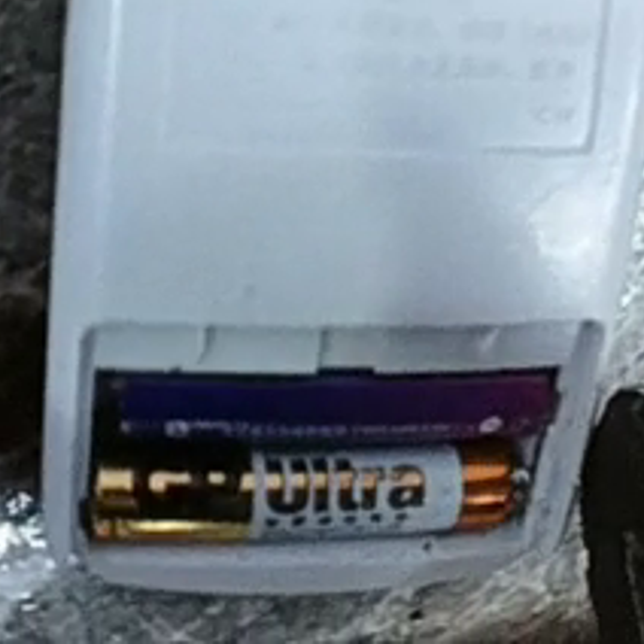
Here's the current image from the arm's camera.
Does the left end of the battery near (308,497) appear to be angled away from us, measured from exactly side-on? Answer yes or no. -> No.
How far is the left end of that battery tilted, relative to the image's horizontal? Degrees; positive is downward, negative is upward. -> 0
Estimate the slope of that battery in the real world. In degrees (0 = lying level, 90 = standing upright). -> 0 degrees.
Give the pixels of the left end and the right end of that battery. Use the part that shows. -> (90,491) and (527,488)
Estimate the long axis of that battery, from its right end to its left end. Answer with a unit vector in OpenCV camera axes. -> (-0.97, -0.03, -0.23)
